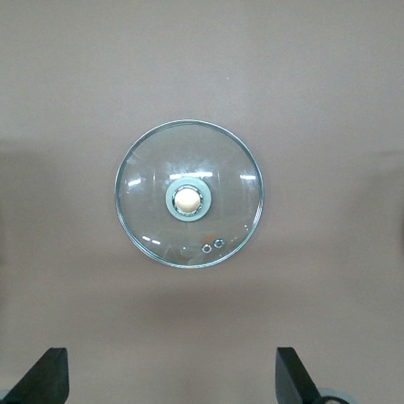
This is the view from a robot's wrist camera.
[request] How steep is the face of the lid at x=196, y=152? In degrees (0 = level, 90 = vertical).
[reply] 0°
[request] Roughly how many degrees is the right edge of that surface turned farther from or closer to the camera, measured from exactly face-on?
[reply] closer to the camera by 2°
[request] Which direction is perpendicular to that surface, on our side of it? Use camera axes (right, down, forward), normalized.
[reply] (-0.01, 0.10, -1.00)
